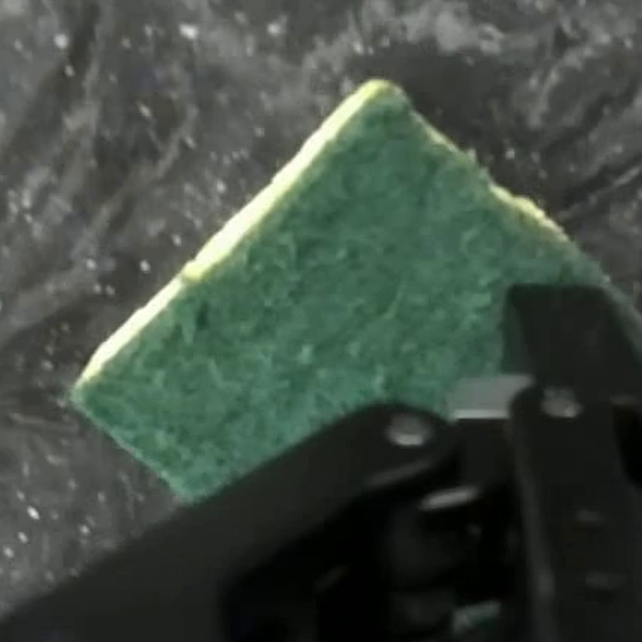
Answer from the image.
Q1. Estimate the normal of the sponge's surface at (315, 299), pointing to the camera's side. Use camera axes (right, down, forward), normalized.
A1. x=0.00, y=0.38, z=-0.93

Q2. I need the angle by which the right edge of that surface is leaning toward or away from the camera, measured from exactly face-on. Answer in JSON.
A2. {"direction": "none", "degrees": 0}

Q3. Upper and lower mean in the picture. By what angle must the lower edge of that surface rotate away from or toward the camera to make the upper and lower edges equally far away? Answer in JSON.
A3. {"turn": "toward", "degrees": 21}

